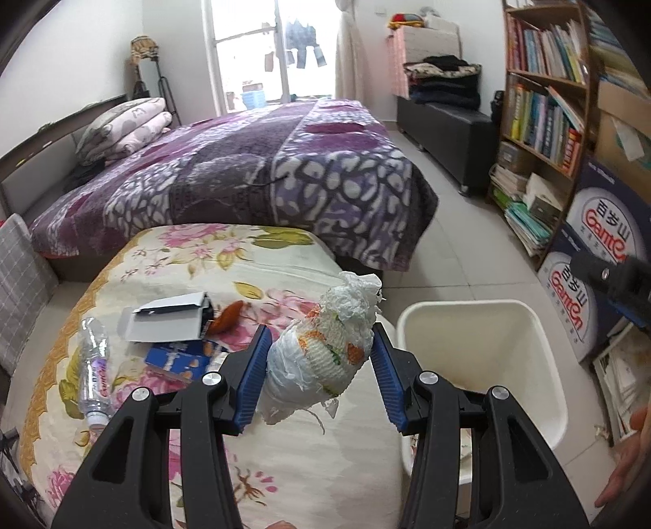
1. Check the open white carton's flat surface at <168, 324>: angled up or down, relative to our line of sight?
Up.
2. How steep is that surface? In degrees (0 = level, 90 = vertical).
16°.
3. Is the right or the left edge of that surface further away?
Left.
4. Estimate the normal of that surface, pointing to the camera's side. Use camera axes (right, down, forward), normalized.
x=-0.21, y=-0.54, z=-0.82
